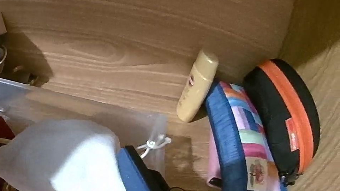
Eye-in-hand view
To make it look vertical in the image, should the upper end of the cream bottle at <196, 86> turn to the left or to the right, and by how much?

Turn it left by 24°

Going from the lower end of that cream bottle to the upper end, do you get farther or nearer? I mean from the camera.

Nearer

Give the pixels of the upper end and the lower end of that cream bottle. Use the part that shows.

<210, 52> and <181, 119>

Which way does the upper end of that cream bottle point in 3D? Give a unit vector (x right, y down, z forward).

(0.32, -0.77, -0.56)

